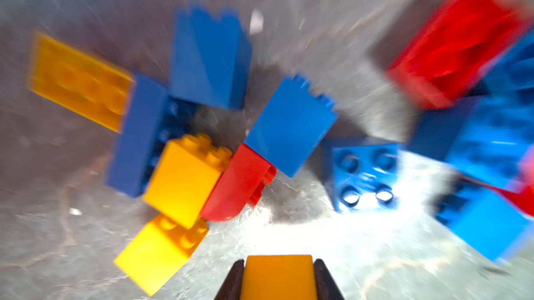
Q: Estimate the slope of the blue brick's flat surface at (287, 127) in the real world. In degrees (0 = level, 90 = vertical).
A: 0 degrees
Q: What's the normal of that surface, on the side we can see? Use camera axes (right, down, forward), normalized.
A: (-0.13, 0.16, -0.98)
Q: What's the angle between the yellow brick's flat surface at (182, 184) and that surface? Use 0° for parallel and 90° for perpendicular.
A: 1 degree
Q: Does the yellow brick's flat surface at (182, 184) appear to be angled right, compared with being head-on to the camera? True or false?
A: false
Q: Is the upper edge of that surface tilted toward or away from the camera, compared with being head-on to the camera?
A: toward
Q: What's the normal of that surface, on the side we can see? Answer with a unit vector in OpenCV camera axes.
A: (-0.14, 0.17, -0.98)
